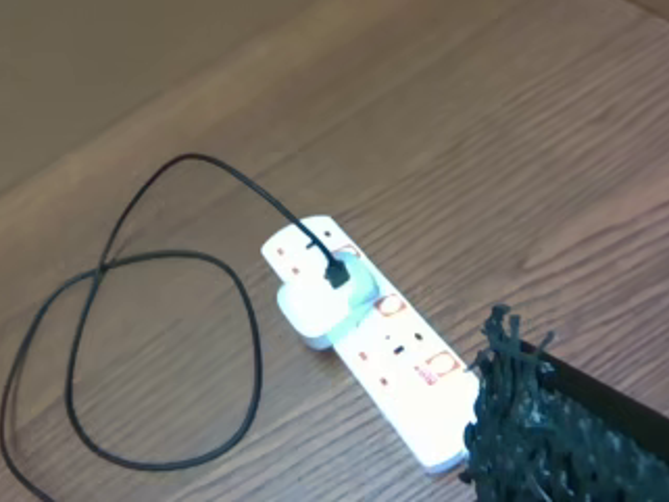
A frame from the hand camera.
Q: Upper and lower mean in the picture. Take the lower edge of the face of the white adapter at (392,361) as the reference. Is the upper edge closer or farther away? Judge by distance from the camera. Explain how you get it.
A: Normal (right, down, forward): (-0.18, -0.48, -0.86)
Result: Farther away
